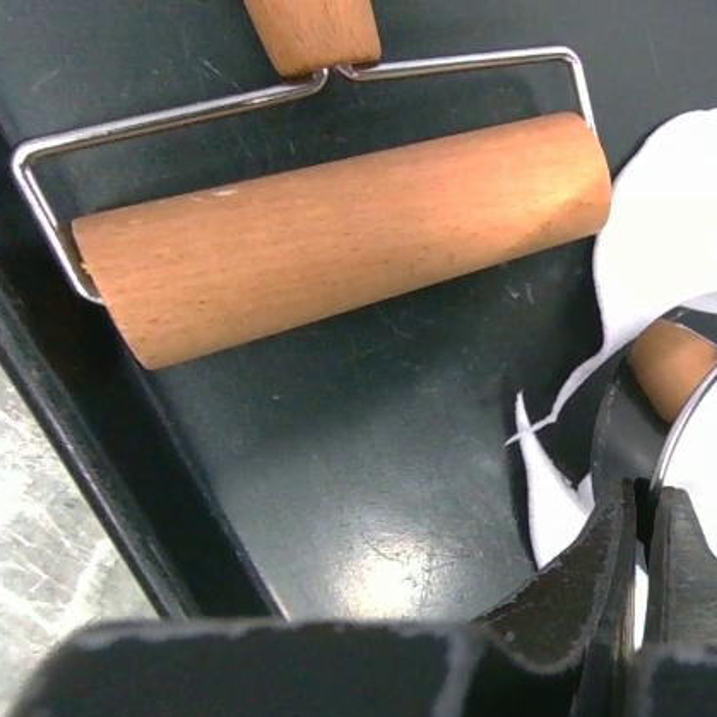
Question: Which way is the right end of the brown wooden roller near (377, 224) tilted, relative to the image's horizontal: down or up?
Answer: up

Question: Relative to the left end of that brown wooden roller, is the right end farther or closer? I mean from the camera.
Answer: farther

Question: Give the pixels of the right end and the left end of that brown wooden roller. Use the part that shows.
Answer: (605, 158) and (105, 305)

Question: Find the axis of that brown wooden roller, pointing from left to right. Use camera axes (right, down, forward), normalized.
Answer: [0.92, -0.38, 0.11]

